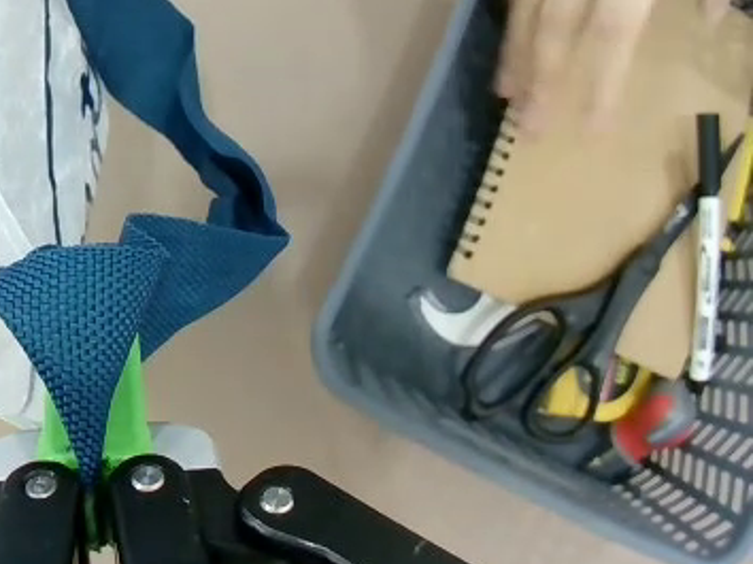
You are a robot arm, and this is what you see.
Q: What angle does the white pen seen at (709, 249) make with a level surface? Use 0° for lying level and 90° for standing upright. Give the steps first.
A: Ends: lower (698, 384); upper (708, 113)
Axis, upper to lower (right, down, forward): [-0.01, 0.99, 0.15]
Up: [0.14, -0.01, -0.99]
Result: 9 degrees
